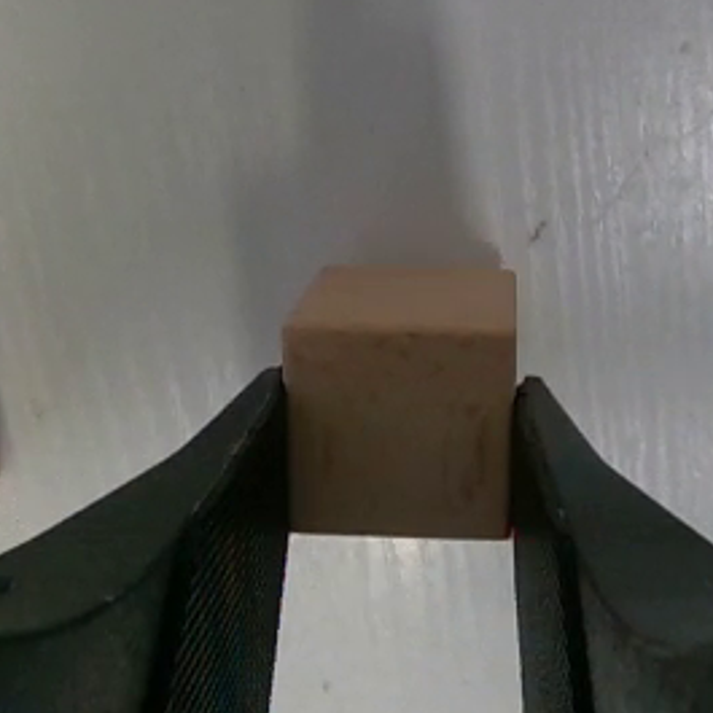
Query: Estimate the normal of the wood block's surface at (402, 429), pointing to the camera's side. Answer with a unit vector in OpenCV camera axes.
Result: [-0.11, 0.28, -0.95]
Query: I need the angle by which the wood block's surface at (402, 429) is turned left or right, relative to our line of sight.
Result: Left by 4°.
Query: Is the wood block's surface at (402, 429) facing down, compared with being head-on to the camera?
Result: Yes.
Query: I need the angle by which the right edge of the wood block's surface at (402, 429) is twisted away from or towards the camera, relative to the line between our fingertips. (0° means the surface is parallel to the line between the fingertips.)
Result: Towards the camera by 1°.
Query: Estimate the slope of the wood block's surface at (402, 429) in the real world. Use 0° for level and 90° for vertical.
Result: 5°.
